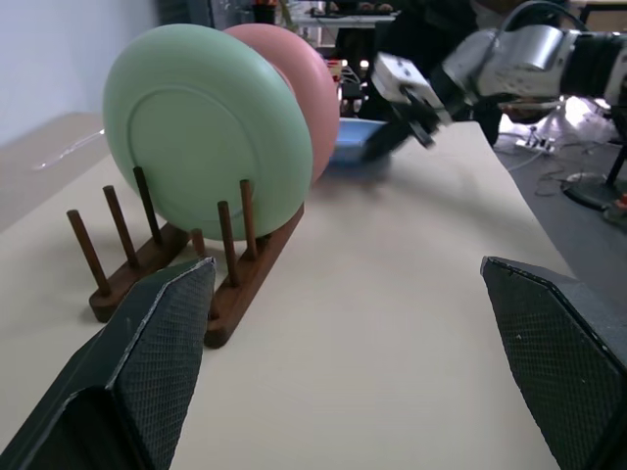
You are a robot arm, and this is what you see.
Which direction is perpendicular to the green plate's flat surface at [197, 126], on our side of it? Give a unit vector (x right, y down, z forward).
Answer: (-0.26, 0.56, -0.79)
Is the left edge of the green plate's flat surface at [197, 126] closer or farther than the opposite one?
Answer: farther
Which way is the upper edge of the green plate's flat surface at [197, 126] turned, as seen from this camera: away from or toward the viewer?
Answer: toward
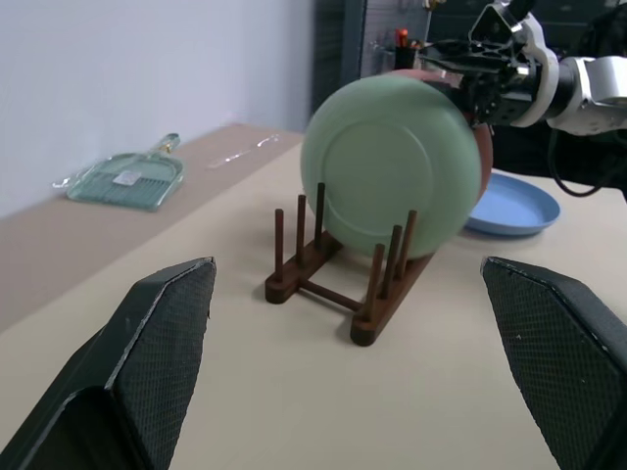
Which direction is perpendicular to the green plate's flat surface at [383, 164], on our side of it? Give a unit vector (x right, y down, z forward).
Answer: (-0.52, 0.41, -0.75)
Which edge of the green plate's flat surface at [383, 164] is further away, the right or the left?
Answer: left
